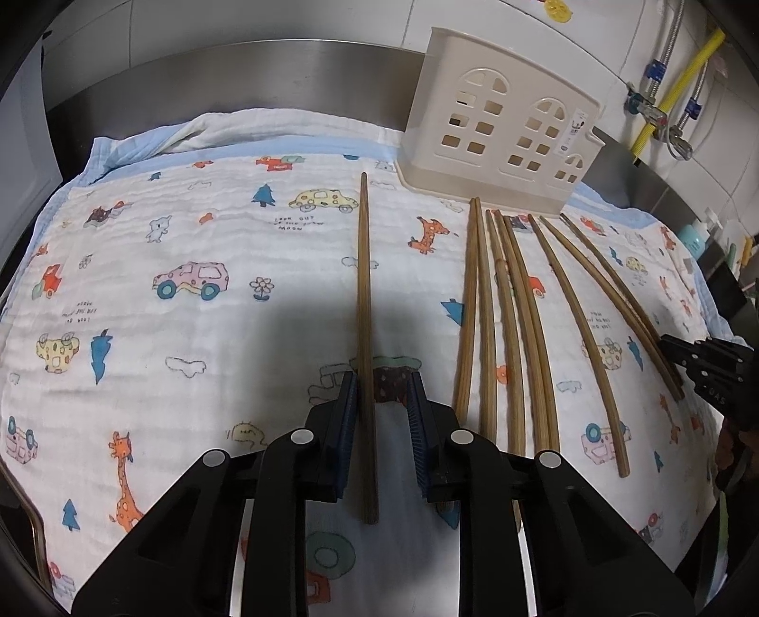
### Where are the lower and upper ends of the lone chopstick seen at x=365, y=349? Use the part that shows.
x=371, y=524 and x=363, y=172

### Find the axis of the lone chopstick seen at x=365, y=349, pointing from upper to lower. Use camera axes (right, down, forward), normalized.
[0.04, 0.82, -0.57]

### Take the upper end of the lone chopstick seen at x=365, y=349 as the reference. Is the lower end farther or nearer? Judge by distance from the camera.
nearer

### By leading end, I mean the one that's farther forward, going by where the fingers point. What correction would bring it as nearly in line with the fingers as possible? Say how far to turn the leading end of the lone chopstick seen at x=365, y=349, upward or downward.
turn it down by 40°

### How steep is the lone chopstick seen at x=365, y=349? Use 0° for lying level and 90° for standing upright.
0°

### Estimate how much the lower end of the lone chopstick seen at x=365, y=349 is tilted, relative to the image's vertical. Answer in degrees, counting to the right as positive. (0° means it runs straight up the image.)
1

